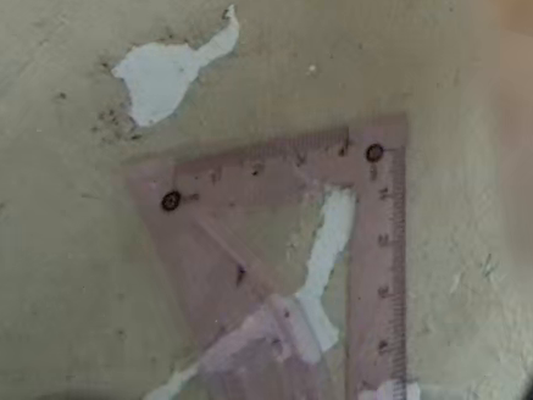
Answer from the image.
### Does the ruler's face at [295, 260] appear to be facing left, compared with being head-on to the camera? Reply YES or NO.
YES

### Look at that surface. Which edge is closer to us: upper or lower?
Lower

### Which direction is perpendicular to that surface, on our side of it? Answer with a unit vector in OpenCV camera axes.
(-0.21, -0.22, -0.95)

